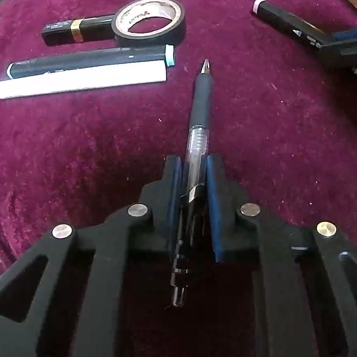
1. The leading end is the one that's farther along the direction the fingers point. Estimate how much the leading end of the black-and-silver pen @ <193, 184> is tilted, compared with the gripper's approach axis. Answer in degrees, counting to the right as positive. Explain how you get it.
Ends: upper <205, 59>; lower <179, 306>
Axis, lower to upper (right, down, forward): x=0.12, y=-0.94, z=0.33
Fingers: x=0.04, y=-0.56, z=0.83
Result: 7
